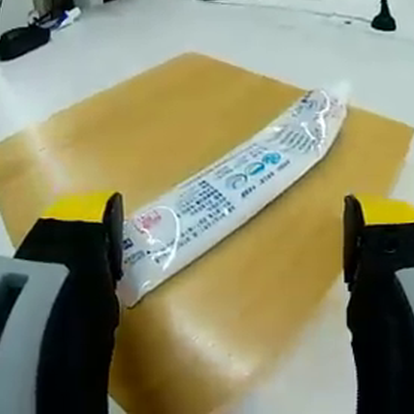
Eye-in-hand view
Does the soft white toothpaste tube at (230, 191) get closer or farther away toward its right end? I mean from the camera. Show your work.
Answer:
Ends: right (347, 88); left (104, 280)
Axis, left to right (right, down, forward): [0.74, -0.59, 0.32]
Result: farther away
